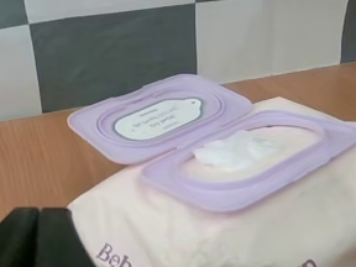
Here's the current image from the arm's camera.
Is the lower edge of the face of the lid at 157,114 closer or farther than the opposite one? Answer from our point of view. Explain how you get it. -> Normal (right, down, forward): (0.01, -0.85, -0.53)
Result: Closer
